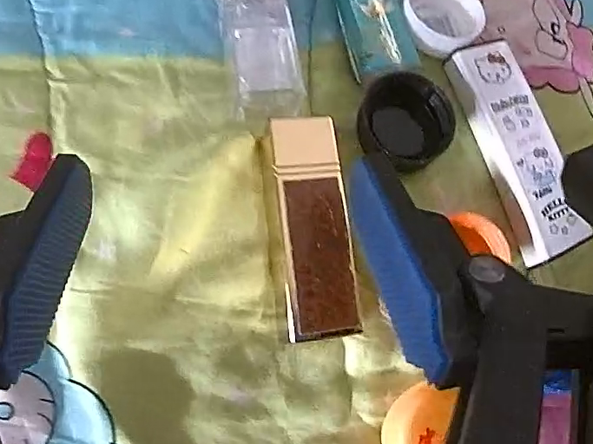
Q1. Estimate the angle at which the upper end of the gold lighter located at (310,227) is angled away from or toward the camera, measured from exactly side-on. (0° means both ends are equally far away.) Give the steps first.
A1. Ends: upper (294,115); lower (324,338)
Axis, lower to upper (right, down, forward): x=-0.13, y=-0.97, z=0.21
Result: 12 degrees away

